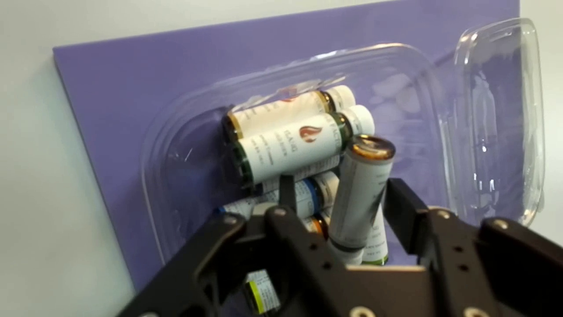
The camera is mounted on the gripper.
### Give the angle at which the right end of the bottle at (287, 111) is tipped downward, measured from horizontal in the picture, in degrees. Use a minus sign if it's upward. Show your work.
Ends: right (353, 92); left (224, 130)
Result: -16

